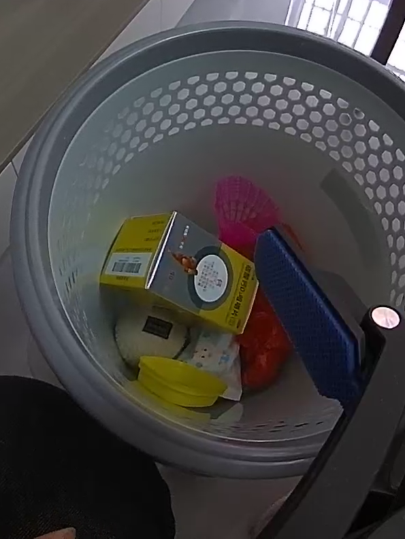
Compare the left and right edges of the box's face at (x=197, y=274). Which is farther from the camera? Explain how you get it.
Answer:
Normal (right, down, forward): [0.70, 0.02, -0.71]
Result: Right.
